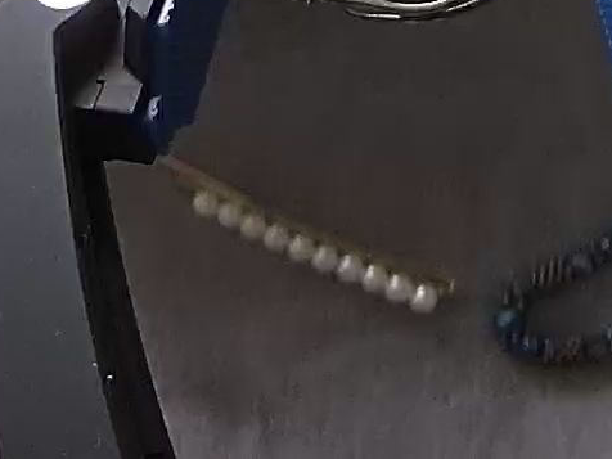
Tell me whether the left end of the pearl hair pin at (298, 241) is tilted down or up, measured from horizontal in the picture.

Up.

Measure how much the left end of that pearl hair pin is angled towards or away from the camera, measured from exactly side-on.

Away by 8 deg.

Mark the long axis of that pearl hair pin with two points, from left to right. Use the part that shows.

(155, 165) and (447, 303)

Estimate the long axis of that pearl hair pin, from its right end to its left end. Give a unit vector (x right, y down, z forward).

[-0.88, -0.45, 0.14]

